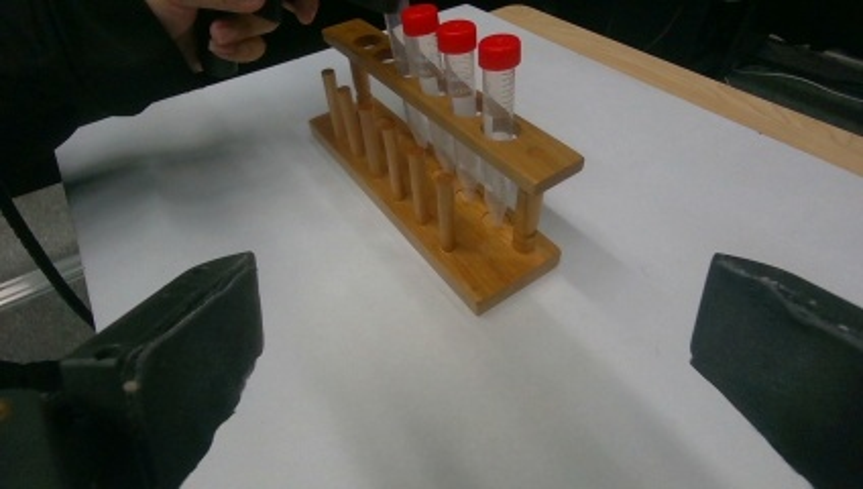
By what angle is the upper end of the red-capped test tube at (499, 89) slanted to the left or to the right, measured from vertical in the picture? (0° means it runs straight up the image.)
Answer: To the right by 1°
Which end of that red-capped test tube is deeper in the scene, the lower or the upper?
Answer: The lower end
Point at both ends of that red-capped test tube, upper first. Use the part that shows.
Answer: (499, 35) and (498, 139)
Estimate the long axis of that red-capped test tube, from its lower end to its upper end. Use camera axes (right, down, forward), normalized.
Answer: (-0.09, -0.69, -0.72)
